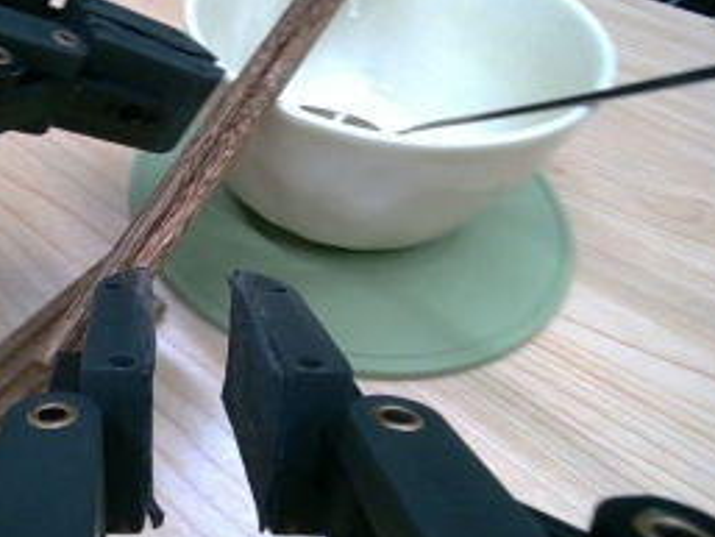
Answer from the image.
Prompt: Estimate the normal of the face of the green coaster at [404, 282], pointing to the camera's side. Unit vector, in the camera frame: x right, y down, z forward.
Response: (0.27, -0.64, -0.72)

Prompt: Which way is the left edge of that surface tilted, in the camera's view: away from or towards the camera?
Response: Towards.

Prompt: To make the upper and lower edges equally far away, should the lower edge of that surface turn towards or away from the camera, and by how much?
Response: Turn it 41° away from the camera.

